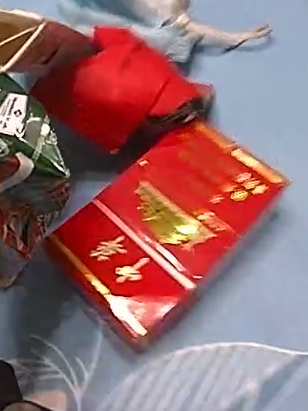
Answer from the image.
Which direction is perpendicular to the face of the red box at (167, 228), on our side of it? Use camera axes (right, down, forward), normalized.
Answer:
(0.01, -0.57, -0.82)
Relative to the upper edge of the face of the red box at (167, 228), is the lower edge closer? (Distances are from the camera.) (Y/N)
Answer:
Y
